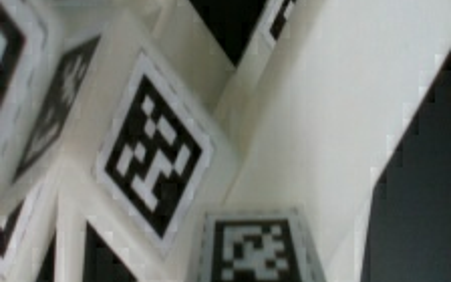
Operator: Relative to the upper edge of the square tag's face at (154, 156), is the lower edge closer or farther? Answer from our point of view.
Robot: Farther
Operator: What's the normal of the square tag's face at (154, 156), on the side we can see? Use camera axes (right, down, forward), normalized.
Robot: (-0.01, 0.26, -0.96)
